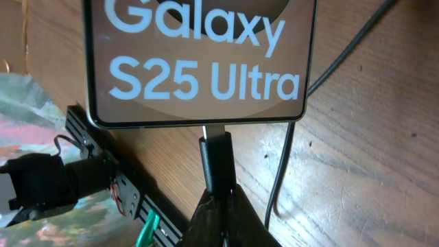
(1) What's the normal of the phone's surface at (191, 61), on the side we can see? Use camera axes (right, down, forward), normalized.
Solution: [0.37, 0.23, -0.90]
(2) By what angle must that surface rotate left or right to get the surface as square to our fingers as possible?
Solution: turn it 22 deg left
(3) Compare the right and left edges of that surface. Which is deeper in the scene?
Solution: right
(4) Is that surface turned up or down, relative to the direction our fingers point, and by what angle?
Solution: 10 deg up
